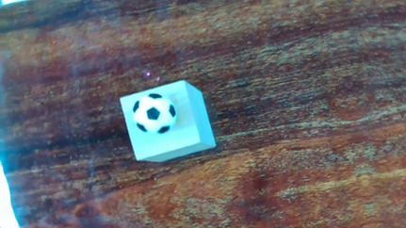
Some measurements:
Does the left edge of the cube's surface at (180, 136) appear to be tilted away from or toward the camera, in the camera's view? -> Away.
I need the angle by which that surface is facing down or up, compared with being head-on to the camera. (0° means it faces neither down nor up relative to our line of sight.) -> 4 degrees up.
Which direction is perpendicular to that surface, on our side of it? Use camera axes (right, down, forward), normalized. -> [-0.20, -0.12, -0.97]
